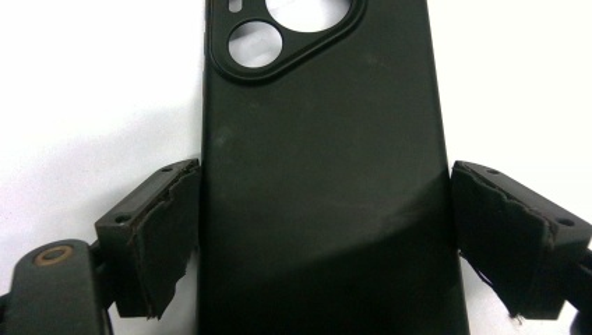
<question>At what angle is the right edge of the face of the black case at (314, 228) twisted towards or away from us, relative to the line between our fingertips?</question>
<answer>3° towards.</answer>
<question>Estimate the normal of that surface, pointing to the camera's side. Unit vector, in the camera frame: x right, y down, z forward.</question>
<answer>(-0.06, -0.05, -1.00)</answer>
